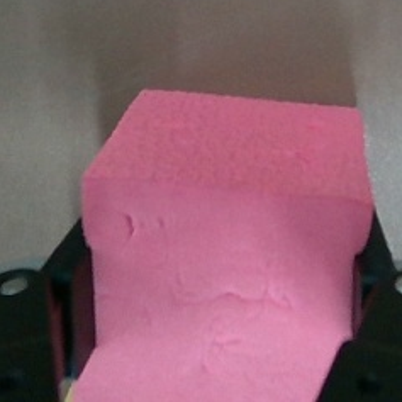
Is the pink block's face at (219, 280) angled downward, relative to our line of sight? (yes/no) yes
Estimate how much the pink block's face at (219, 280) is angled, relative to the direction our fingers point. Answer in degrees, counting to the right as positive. -2
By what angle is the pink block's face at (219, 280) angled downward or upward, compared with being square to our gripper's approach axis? 5 degrees downward
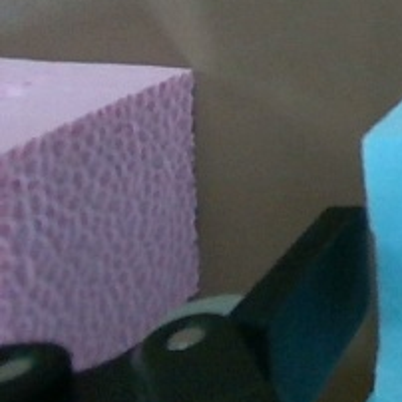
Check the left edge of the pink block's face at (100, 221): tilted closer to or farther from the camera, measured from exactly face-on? closer to the camera
